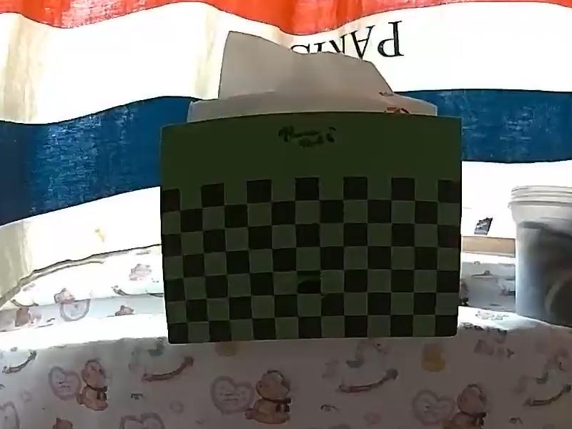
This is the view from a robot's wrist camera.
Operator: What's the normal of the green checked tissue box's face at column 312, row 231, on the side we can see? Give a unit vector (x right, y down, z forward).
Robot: x=-0.09, y=-0.04, z=-1.00
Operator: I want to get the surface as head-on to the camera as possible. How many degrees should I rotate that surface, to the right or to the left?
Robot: turn it 2 degrees right
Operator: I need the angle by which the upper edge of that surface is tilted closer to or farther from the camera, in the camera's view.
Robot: 0 degrees
